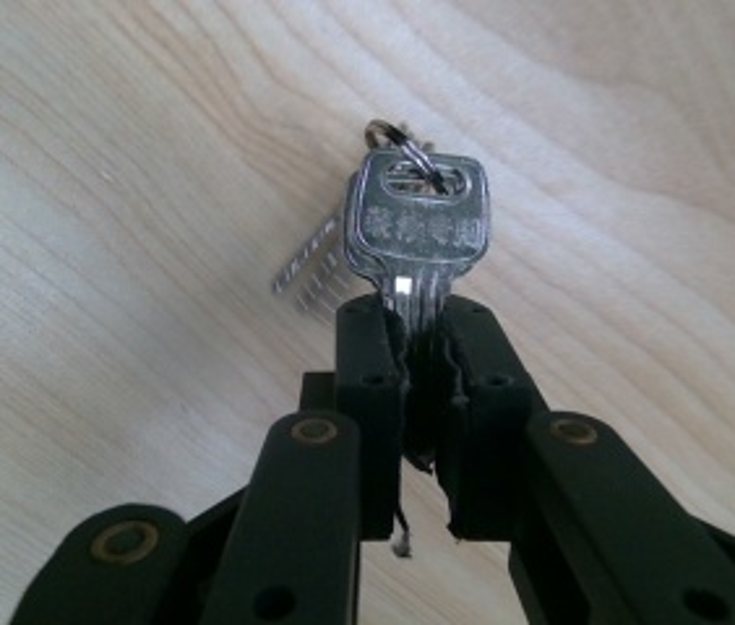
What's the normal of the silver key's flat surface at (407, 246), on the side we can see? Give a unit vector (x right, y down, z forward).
(-0.02, 0.14, -0.99)
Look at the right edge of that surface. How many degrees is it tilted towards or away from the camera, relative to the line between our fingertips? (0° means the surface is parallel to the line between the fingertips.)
Towards by 2°.
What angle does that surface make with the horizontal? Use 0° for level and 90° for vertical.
12°.
